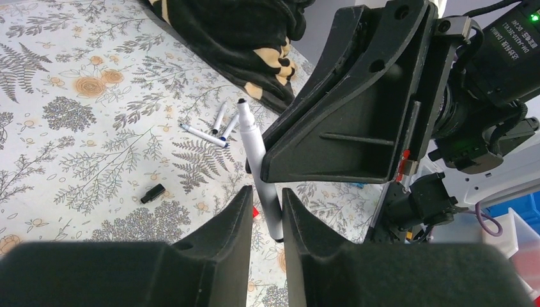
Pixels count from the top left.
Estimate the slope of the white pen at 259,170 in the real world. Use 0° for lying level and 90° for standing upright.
42°
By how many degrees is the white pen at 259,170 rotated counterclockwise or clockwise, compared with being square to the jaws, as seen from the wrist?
CCW by 13°
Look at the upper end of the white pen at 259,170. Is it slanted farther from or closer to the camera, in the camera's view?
Closer
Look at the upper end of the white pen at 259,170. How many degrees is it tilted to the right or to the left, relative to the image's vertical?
Left by 16°
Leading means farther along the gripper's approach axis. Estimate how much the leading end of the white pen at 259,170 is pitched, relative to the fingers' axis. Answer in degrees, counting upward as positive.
70
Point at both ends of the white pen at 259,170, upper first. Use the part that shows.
239,99 and 280,242
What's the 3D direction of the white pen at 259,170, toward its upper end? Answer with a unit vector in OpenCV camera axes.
(-0.21, -0.85, -0.48)
